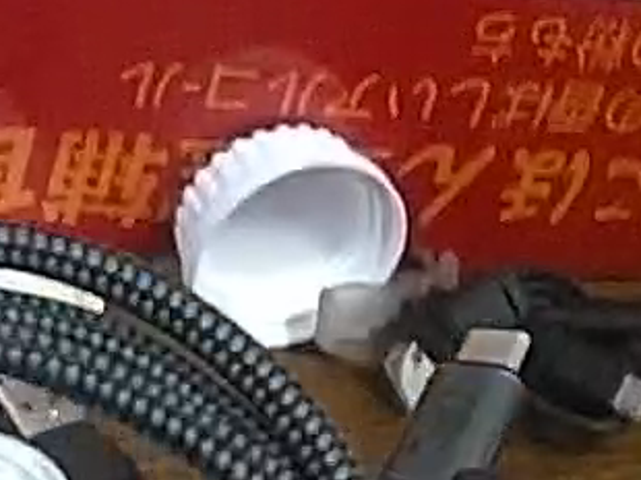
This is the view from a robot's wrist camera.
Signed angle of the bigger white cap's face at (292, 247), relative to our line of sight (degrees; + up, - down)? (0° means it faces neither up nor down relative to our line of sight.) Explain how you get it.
Normal (right, down, forward): (0.42, 0.40, -0.81)
Result: -26

